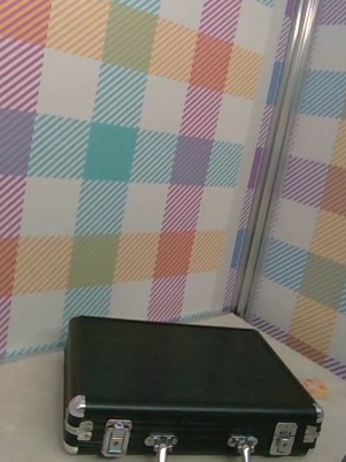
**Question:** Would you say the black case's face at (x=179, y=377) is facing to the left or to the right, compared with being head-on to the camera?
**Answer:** Right

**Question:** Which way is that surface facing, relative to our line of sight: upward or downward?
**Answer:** Up

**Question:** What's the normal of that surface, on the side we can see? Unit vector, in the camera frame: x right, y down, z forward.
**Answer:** x=0.19, y=-0.95, z=-0.25

